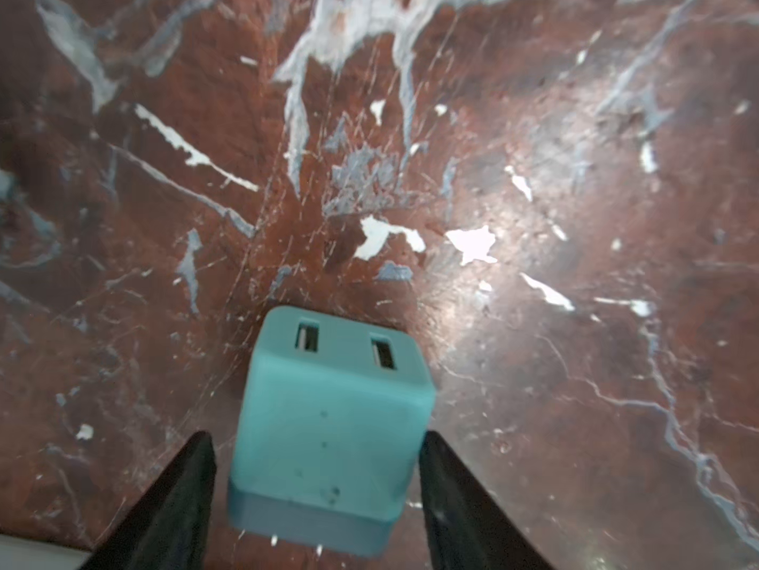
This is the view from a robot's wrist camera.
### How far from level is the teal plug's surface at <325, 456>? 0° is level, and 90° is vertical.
6°

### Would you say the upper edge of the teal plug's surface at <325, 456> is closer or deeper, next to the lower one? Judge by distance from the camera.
closer

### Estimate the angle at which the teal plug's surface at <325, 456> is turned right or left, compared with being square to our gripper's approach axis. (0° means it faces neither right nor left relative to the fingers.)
1° left

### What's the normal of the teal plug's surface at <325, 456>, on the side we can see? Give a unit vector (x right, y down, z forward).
[0.16, 0.32, -0.93]

